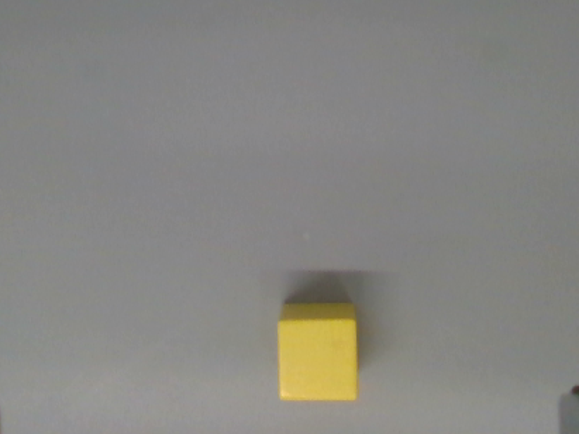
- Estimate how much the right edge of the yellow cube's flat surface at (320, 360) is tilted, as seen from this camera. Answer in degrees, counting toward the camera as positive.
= -2
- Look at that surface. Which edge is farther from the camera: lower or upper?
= lower
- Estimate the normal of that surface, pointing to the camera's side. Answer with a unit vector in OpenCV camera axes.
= (0.01, 0.15, -0.99)
